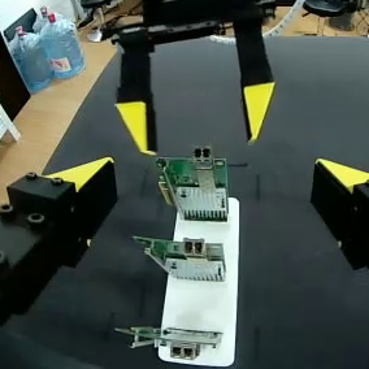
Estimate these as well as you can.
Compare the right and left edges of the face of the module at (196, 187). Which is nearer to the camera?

The right edge

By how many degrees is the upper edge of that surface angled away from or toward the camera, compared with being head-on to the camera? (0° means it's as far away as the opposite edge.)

58 degrees toward the camera

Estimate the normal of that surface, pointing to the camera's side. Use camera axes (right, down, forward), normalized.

x=-0.15, y=0.84, z=-0.53

